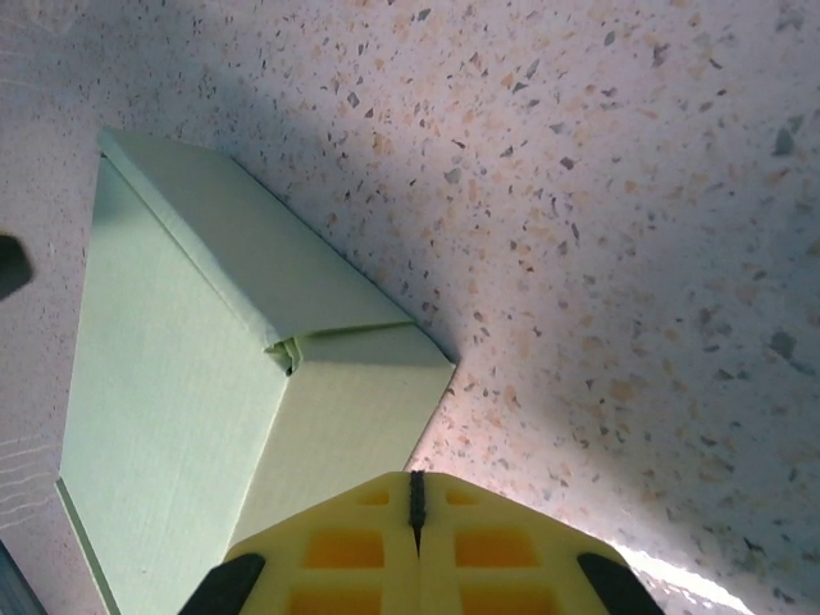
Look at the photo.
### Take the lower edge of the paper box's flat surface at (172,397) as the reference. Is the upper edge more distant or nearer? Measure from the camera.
Nearer

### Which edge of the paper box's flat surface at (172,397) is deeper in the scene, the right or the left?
Left

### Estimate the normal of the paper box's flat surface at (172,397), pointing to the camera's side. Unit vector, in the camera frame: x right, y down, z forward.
[-0.64, 0.09, -0.76]

